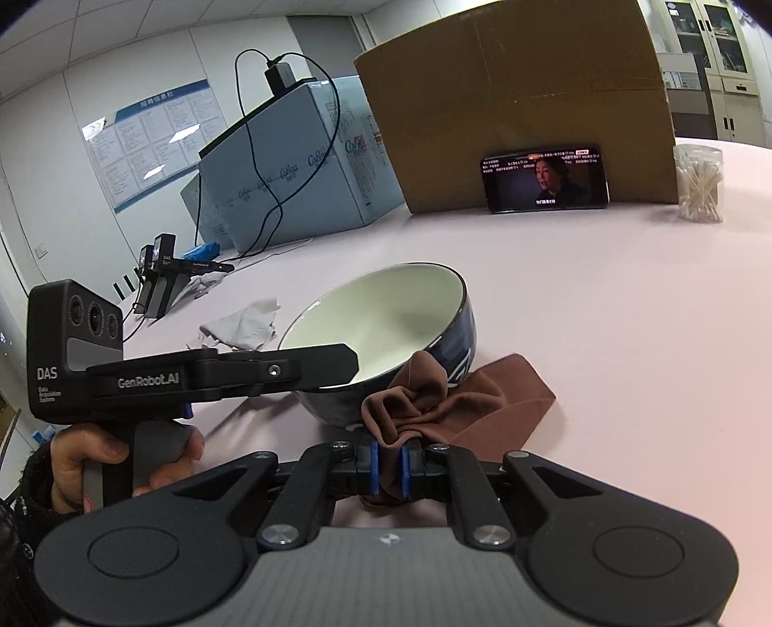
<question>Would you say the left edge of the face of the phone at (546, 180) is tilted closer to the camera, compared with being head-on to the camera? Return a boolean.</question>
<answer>false</answer>
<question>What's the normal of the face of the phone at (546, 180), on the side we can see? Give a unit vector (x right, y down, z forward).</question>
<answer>[-0.60, 0.35, -0.72]</answer>
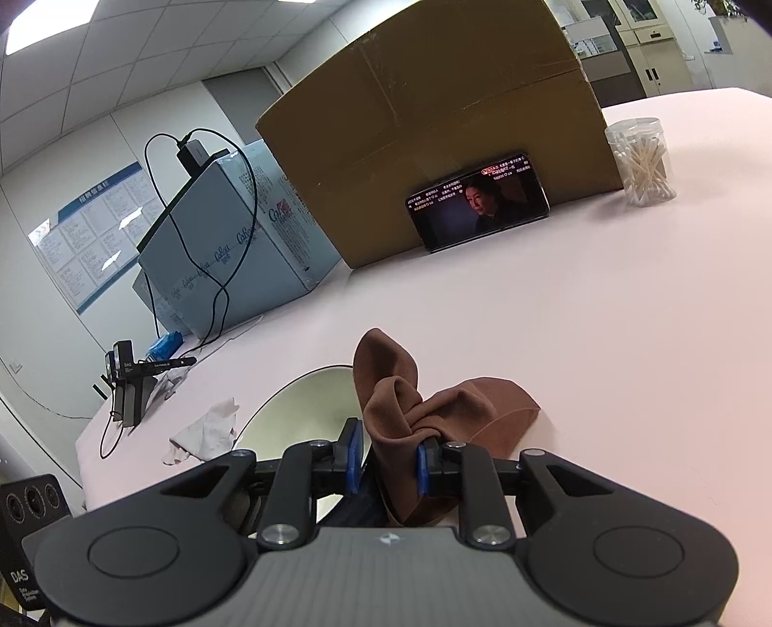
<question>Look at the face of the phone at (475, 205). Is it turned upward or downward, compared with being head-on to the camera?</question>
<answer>down</answer>
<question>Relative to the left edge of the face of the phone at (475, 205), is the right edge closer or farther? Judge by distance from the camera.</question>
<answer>closer</answer>
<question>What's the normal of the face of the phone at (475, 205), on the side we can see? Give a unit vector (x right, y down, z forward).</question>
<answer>[-0.46, 0.41, -0.79]</answer>
